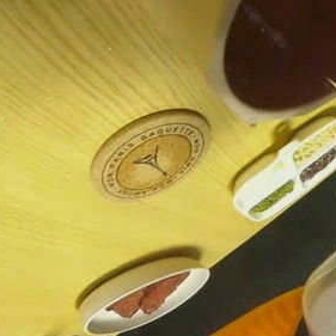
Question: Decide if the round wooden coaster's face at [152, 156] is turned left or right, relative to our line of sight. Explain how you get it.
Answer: Normal (right, down, forward): (0.53, 0.69, -0.49)
Result: Right.

